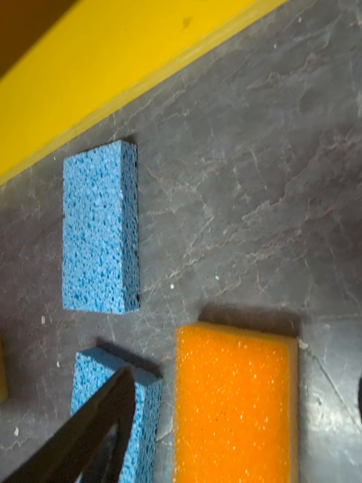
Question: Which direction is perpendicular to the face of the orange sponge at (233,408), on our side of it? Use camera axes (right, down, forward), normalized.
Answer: (-0.65, -0.01, -0.76)

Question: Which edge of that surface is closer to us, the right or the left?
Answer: the right edge

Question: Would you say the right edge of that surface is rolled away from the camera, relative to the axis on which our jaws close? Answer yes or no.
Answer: no

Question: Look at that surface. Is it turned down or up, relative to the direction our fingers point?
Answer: up

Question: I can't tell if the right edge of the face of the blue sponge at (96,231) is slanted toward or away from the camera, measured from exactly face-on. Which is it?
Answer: toward the camera

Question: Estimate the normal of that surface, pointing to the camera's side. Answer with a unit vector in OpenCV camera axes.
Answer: (-0.66, 0.00, -0.75)

